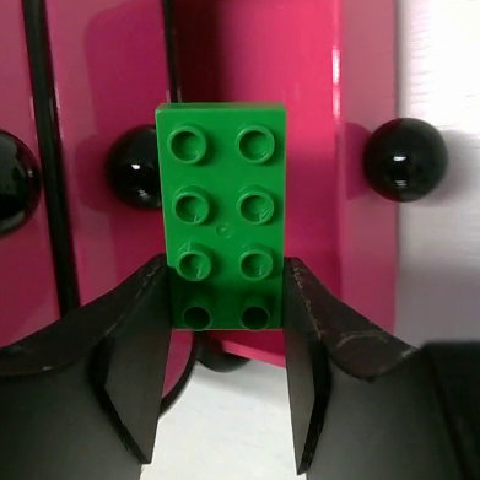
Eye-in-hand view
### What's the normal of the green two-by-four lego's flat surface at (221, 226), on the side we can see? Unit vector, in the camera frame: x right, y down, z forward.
(-0.03, 0.39, -0.92)

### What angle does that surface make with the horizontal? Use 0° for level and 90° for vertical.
37°

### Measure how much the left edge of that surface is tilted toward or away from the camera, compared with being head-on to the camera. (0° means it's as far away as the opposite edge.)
4° away

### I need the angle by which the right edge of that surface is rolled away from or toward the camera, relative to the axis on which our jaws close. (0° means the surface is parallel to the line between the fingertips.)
1° toward

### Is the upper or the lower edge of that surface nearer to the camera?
upper

